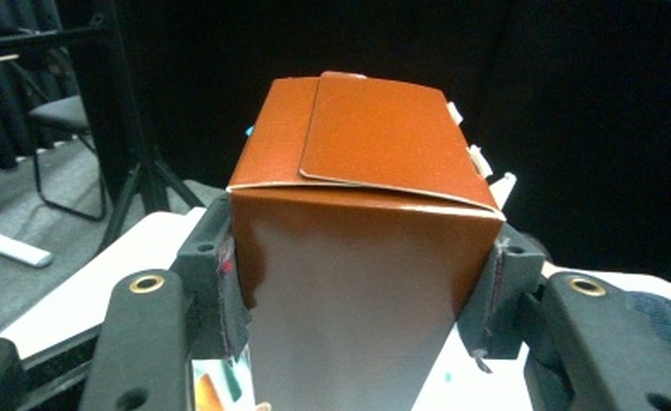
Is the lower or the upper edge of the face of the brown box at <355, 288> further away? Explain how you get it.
Normal (right, down, forward): (0.00, 0.56, -0.83)
Result: lower
